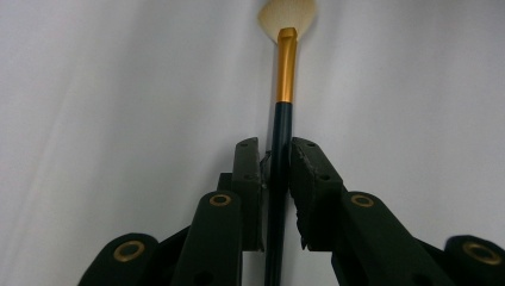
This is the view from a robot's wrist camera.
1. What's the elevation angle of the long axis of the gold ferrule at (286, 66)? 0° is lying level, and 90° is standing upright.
1°.
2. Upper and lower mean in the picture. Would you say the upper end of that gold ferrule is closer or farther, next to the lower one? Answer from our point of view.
Farther.
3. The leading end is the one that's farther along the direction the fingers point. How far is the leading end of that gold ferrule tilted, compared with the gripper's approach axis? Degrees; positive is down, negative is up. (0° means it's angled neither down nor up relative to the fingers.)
-65
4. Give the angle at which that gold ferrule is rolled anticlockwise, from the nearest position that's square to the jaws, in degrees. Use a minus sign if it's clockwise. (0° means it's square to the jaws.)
-4
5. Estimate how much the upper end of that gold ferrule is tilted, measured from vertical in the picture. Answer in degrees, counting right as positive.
3
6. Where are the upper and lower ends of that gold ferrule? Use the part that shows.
(288, 27) and (284, 102)
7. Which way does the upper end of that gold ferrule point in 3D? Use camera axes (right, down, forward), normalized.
[0.07, -0.99, 0.12]
